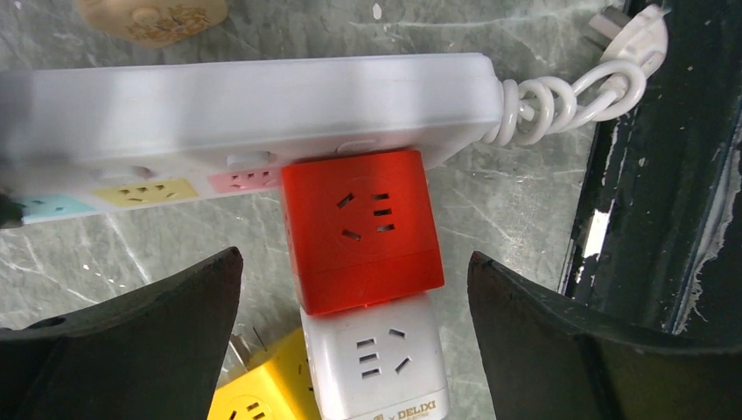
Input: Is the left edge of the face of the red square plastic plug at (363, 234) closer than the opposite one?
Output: yep
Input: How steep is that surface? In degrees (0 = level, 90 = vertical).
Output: 22°
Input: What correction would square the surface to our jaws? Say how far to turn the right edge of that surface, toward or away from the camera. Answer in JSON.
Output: {"turn": "toward", "degrees": 12}
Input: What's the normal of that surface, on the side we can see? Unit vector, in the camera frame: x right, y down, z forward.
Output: (0.21, -0.05, -0.98)
